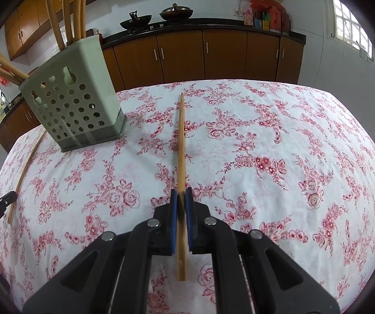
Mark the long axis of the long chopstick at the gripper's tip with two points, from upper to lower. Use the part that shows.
181,92 and 181,280
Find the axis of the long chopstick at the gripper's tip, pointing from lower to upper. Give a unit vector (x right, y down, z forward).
[-0.03, -0.77, 0.63]
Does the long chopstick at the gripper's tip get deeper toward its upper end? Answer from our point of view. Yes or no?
Yes
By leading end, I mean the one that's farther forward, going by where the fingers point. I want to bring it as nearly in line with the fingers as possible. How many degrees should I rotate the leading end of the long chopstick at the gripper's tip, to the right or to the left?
0°
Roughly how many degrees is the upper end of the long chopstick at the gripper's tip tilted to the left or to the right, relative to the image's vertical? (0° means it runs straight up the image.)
0°
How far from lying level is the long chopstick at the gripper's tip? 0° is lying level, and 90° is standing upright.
1°
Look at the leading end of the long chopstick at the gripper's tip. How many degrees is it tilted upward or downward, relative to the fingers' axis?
Upward by 36°
